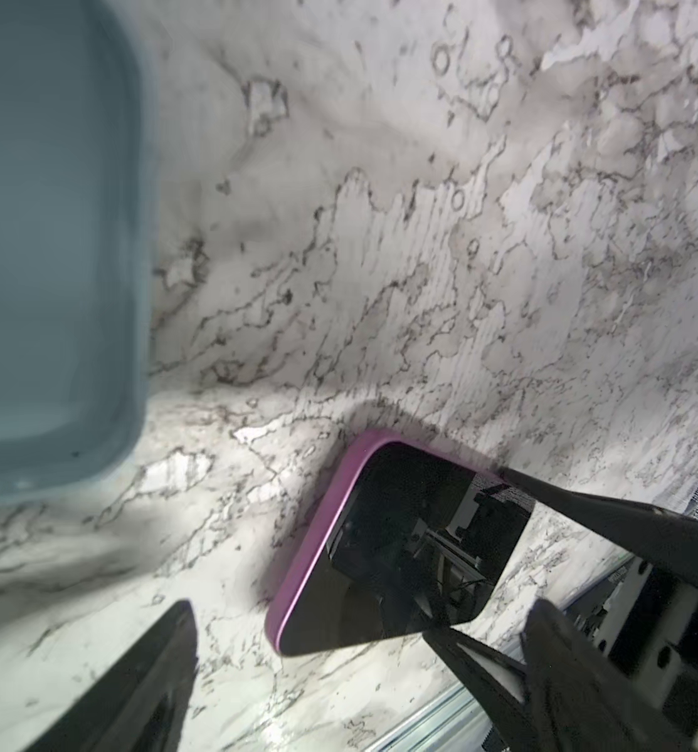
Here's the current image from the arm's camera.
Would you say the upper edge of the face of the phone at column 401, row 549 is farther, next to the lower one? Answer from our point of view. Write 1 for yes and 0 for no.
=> 0
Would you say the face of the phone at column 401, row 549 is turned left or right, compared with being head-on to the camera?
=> Right.
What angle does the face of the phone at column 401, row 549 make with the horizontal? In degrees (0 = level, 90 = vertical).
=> 4 degrees.
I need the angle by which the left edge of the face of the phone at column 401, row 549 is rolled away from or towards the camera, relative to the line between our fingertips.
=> Towards by 35 degrees.
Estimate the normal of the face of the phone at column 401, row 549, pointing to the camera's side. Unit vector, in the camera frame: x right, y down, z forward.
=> [0.57, 0.32, -0.76]
